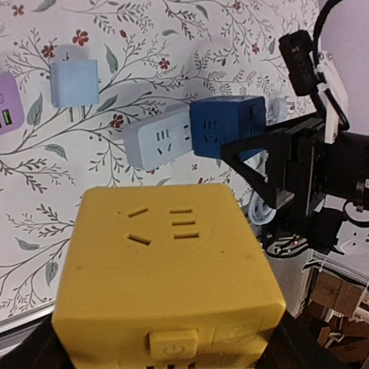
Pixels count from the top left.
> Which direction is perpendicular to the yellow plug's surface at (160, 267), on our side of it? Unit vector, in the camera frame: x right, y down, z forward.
[0.03, -0.85, -0.53]
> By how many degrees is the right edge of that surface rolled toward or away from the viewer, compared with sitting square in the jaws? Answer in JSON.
{"direction": "none", "degrees": 0}
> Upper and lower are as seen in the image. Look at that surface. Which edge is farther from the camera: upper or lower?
the upper edge
